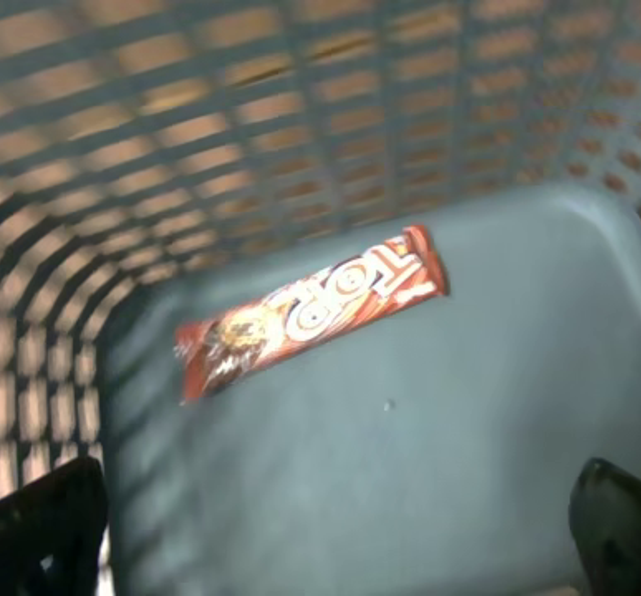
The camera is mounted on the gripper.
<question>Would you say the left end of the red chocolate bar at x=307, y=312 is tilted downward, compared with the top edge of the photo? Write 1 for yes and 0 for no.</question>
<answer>1</answer>
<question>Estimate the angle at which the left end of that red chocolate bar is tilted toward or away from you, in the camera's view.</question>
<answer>away by 4°</answer>
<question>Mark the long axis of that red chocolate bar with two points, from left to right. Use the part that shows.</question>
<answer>x=173, y=369 and x=437, y=256</answer>
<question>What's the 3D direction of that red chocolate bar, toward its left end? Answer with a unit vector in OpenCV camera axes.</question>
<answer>(-0.92, 0.39, 0.04)</answer>
